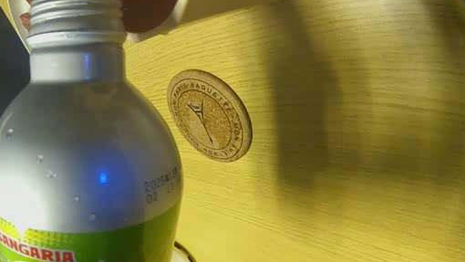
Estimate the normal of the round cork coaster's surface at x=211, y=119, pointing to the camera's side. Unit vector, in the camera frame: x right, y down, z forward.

[-0.60, 0.47, -0.65]

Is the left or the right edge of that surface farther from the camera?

the left edge

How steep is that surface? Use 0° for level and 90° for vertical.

1 degree

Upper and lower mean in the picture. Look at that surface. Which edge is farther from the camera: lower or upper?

the lower edge

